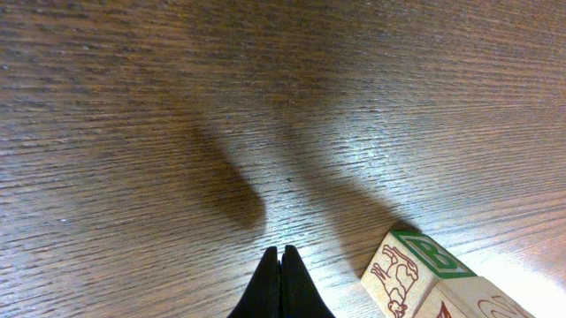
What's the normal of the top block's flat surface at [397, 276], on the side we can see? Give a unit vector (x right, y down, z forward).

x=-0.87, y=-0.24, z=-0.44

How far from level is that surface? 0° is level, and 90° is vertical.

86 deg.

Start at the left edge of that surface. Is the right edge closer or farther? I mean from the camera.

Closer.

